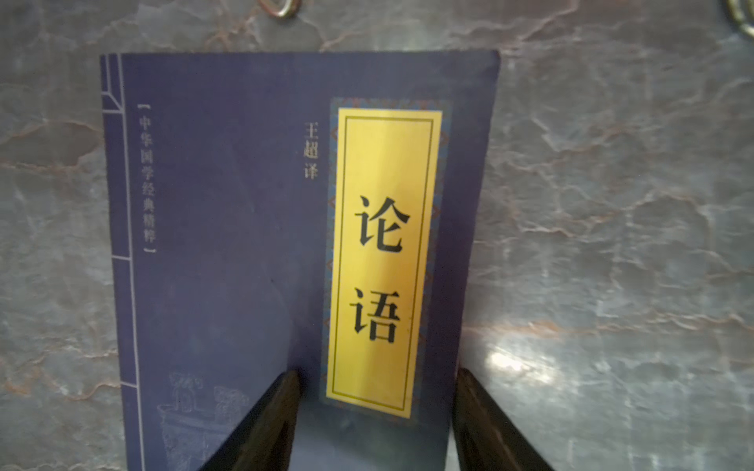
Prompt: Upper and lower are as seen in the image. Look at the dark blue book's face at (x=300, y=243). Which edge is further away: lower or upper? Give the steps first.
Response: Normal (right, down, forward): (-0.15, 0.12, -0.98)
Result: The lower edge.

